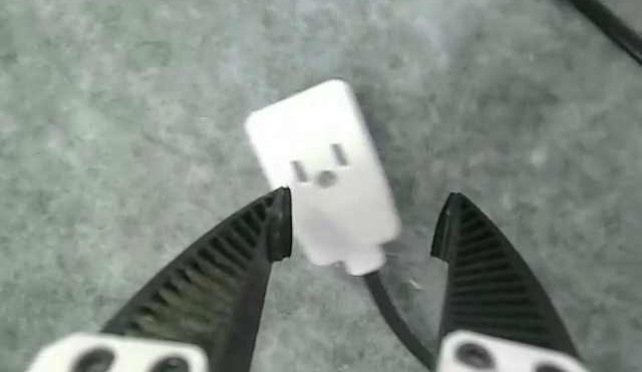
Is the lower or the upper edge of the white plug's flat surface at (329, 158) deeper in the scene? The lower edge
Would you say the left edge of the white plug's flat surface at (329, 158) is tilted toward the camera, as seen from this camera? No
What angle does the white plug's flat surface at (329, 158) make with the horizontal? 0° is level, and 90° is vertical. 8°
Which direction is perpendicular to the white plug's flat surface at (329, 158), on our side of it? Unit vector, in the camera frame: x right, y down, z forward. (-0.17, 0.23, -0.96)
